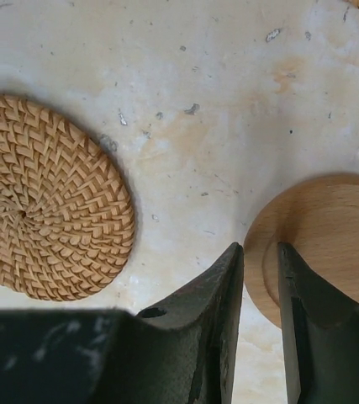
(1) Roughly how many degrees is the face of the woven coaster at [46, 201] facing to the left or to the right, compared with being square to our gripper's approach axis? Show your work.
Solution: Normal (right, down, forward): (-0.33, 0.41, -0.85)
Fingers: (0.17, -0.76, 0.63)
Result: left by 7 degrees
